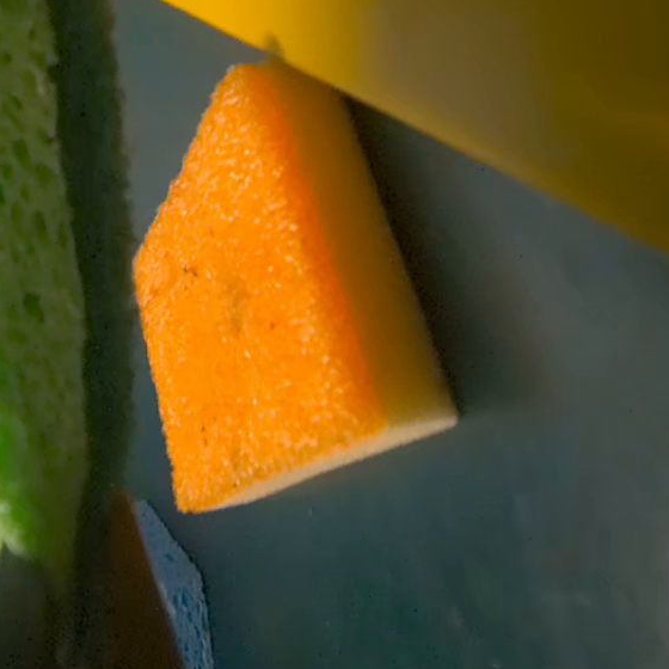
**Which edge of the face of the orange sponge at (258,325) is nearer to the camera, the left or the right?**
the right edge

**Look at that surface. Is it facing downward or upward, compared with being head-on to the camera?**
down

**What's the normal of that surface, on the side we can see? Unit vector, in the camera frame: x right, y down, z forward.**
x=-0.85, y=0.18, z=-0.49

